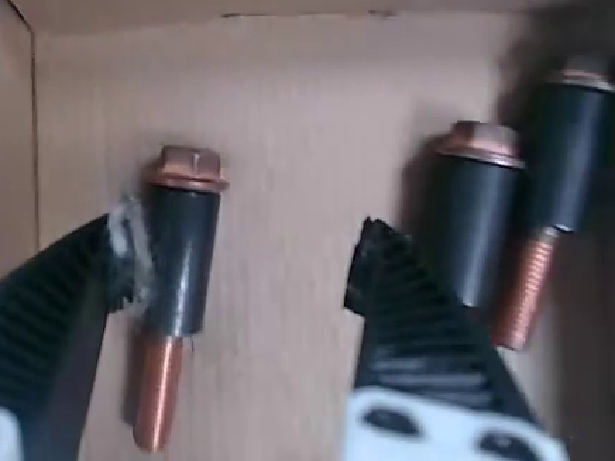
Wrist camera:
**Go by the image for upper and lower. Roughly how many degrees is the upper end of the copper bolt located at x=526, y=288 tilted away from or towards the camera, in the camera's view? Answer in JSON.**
{"direction": "towards", "degrees": 10}

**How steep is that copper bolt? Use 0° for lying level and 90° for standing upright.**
7 deg

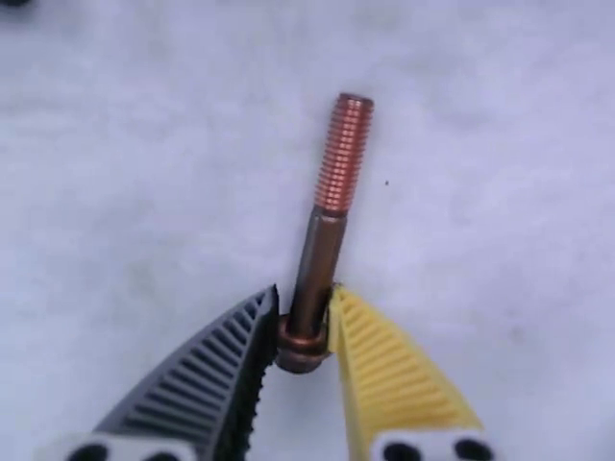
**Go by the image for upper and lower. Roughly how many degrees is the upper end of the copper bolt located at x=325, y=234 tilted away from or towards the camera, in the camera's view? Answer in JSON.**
{"direction": "towards", "degrees": 17}

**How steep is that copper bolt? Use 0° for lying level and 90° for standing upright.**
7 deg

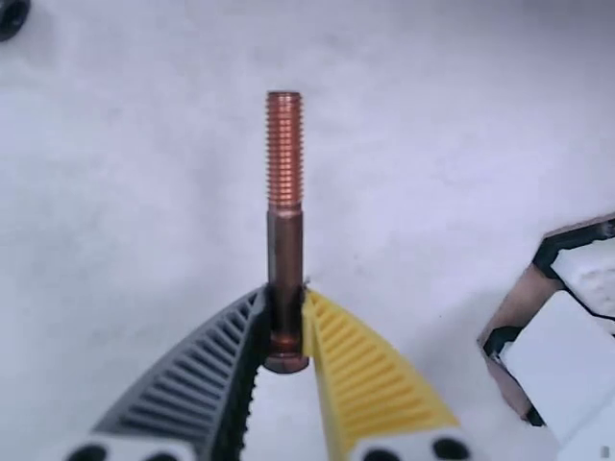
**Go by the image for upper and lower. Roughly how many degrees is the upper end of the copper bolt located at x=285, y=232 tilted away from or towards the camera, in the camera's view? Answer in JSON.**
{"direction": "towards", "degrees": 19}

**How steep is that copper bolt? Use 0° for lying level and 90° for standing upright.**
7 deg

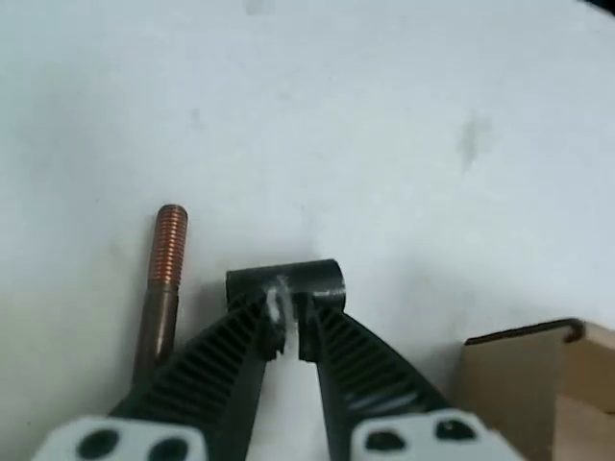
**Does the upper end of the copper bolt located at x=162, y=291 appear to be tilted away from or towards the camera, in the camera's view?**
away

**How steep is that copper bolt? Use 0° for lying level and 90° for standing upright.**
3 deg

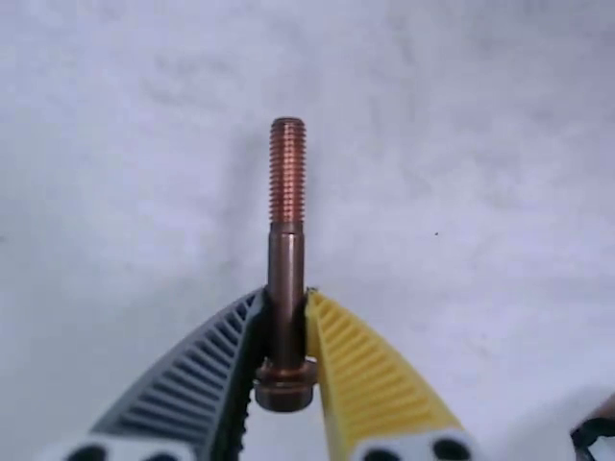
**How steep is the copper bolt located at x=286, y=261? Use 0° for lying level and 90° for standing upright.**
20 deg

